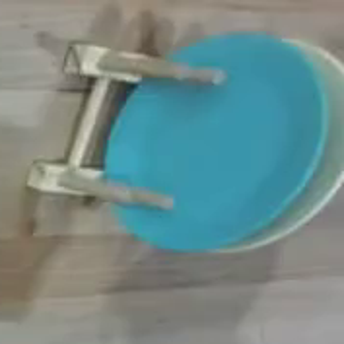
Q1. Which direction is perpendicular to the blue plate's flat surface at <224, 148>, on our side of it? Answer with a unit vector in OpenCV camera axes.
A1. x=-0.50, y=-0.14, z=-0.85

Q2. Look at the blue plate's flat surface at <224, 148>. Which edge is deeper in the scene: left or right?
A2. Left.

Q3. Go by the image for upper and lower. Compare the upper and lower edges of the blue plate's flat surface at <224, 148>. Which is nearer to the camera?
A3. Lower.

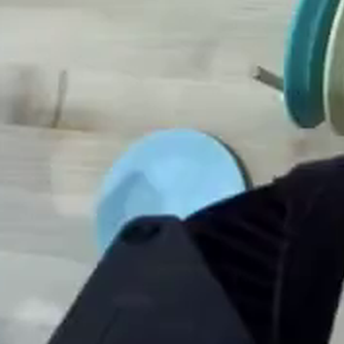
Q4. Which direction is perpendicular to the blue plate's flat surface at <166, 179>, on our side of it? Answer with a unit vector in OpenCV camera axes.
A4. x=-0.60, y=-0.07, z=-0.80

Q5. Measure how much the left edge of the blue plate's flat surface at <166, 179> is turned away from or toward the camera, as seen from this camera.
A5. Away by 37 deg.

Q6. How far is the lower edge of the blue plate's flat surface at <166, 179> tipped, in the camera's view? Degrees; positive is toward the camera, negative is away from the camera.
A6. 5

